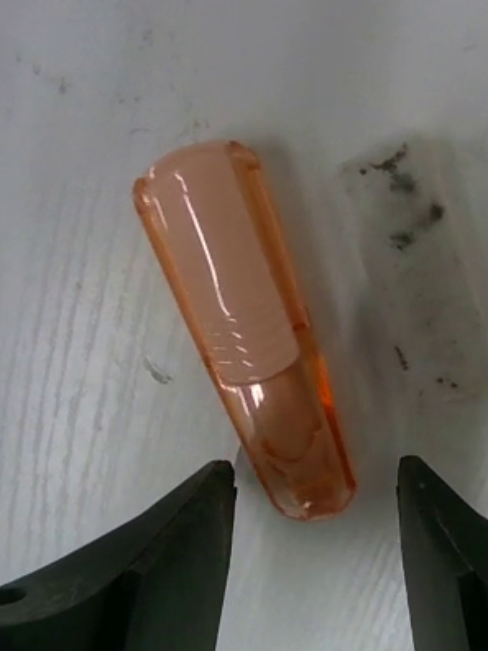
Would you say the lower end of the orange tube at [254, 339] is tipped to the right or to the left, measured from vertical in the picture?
Right
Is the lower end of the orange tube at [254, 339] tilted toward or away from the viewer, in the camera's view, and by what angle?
7° away
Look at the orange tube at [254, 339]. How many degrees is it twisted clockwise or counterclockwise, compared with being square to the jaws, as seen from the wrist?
21° CCW
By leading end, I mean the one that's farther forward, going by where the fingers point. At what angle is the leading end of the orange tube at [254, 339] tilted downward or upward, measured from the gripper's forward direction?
54° up
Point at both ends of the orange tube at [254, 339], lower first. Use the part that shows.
[320, 520] and [186, 147]
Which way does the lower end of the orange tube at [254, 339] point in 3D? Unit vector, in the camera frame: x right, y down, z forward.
[0.33, 0.94, 0.09]
